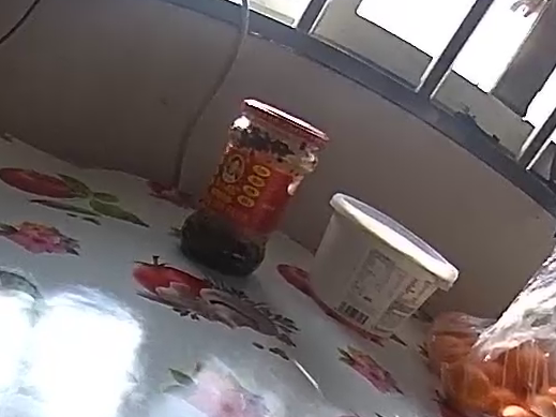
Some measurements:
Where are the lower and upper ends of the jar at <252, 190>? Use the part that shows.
<212, 268> and <292, 115>

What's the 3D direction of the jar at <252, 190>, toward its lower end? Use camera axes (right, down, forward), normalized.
x=-0.46, y=0.87, z=0.18

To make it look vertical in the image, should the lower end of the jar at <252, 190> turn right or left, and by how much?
turn it 28° right

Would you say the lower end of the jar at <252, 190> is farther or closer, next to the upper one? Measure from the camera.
farther

